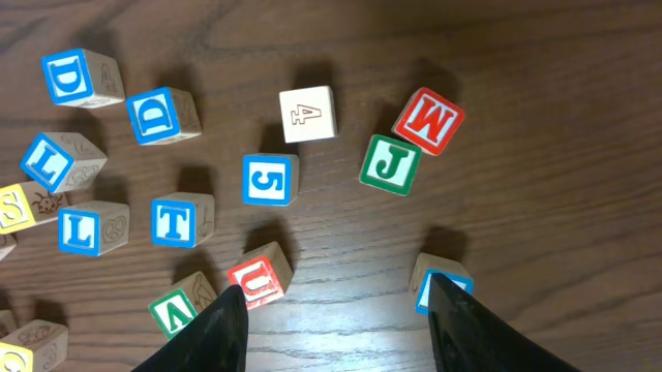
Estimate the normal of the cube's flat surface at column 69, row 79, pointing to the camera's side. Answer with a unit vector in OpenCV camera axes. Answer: (-0.09, 0.15, -0.98)
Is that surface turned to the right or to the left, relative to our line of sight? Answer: left
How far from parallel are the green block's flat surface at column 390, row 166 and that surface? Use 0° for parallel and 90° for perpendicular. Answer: 0 deg
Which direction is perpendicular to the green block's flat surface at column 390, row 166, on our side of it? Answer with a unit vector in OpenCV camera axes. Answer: (-0.09, 0.16, -0.98)
